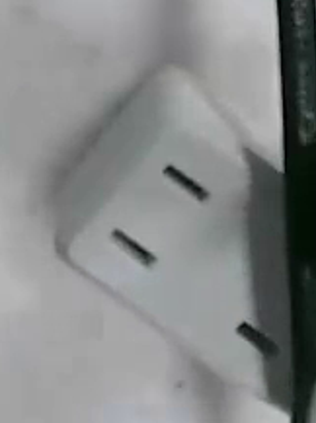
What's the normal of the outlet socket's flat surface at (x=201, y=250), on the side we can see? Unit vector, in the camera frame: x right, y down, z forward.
x=-0.08, y=0.40, z=-0.91
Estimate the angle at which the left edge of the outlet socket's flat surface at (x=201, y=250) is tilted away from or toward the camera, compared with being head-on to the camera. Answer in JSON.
{"direction": "away", "degrees": 2}
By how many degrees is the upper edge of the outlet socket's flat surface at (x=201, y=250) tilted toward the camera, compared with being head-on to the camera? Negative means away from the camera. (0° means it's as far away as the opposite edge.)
26
